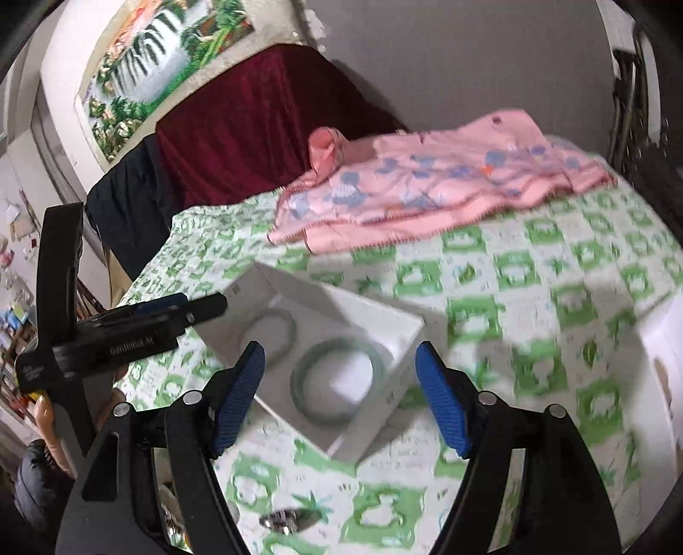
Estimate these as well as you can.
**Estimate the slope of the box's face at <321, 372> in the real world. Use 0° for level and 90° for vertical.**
1 deg

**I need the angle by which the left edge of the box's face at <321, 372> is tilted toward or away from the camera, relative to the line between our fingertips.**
18 deg away from the camera

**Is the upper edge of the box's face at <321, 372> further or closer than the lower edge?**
further

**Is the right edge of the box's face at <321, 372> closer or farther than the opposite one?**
closer

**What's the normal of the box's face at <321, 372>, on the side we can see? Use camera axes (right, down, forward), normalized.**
(-0.31, -0.69, -0.65)

